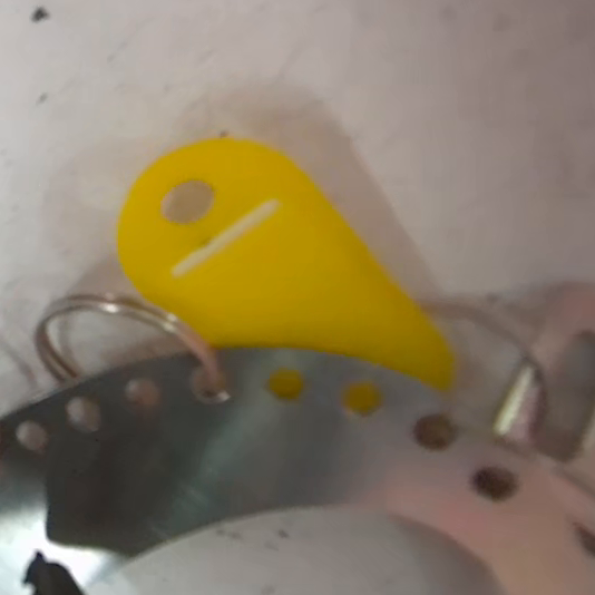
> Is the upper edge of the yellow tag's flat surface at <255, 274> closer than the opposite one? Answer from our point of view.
yes
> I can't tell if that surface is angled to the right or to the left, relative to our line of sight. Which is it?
right
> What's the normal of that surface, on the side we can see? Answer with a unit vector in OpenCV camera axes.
[0.21, 0.46, -0.86]
